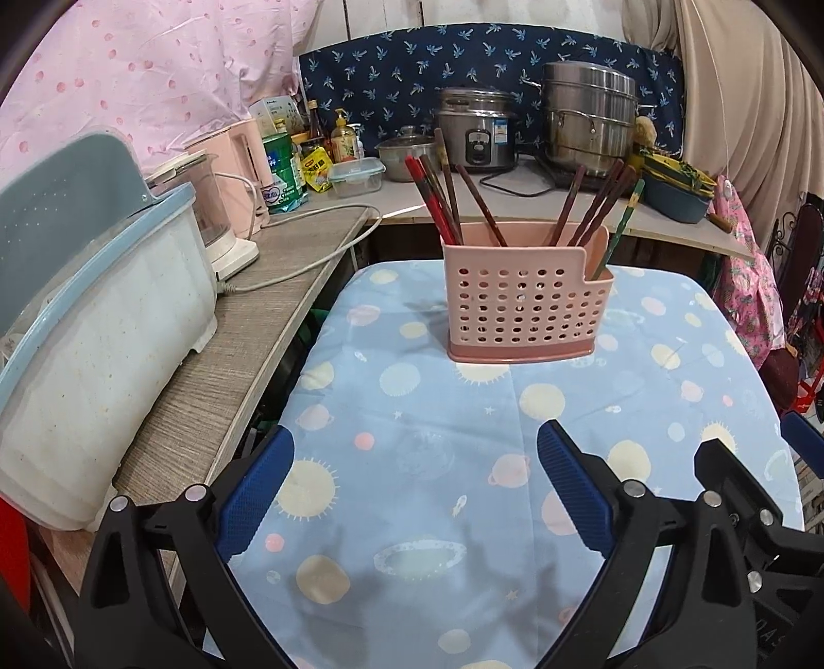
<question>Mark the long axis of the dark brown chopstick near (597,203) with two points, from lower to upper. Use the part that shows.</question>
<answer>(570,246) and (622,159)</answer>
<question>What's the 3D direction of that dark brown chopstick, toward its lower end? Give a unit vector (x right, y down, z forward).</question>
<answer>[-0.26, 0.63, 0.73]</answer>
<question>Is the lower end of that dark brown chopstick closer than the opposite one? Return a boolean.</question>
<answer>false</answer>
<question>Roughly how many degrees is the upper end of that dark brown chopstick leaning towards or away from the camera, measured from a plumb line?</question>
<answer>6° away</answer>
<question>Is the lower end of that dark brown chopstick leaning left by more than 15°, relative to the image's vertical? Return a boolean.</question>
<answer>true</answer>
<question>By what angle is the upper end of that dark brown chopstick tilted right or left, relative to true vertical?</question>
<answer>22° right</answer>
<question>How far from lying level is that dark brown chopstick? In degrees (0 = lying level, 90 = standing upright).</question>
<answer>68°</answer>
